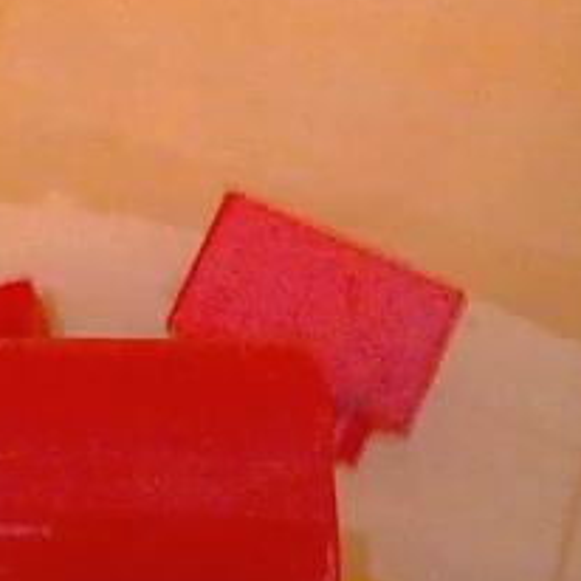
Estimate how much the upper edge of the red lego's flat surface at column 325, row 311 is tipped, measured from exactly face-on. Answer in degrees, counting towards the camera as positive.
-8
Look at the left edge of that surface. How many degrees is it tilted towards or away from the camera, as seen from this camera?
towards the camera by 6 degrees
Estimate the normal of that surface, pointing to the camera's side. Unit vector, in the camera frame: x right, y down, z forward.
[0.07, -0.15, -0.99]
